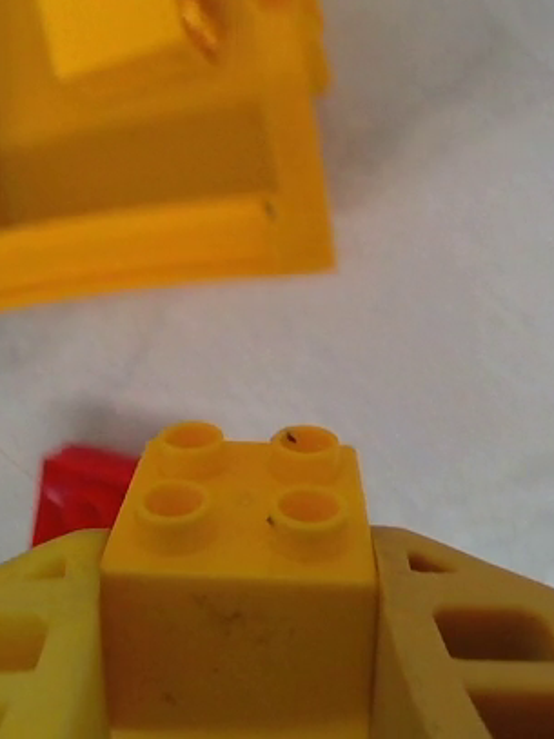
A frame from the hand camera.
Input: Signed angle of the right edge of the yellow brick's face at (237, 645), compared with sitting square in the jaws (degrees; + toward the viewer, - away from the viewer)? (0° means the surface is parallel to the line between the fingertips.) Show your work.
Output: Normal (right, down, forward): [0.00, 0.32, -0.95]
Line between the fingertips: [1.00, -0.01, 0.06]
Result: 3
